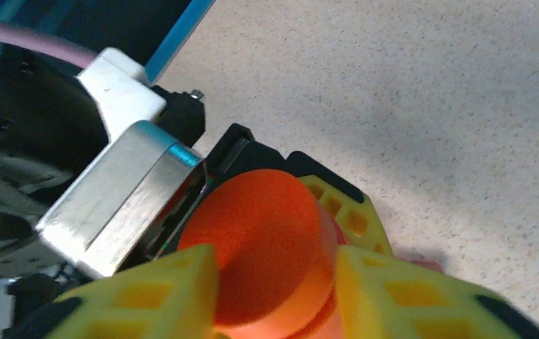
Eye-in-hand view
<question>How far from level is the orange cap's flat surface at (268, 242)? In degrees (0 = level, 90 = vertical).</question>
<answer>16°.</answer>
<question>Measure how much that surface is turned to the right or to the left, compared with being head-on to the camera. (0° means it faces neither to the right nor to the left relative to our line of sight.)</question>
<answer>25° to the left.</answer>
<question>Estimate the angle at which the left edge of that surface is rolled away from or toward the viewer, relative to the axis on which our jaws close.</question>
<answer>22° away from the viewer.</answer>
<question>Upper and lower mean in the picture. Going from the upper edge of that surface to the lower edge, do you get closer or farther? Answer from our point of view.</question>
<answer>Closer.</answer>
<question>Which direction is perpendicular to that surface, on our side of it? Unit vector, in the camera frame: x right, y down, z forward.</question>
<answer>[-0.38, -0.56, -0.74]</answer>
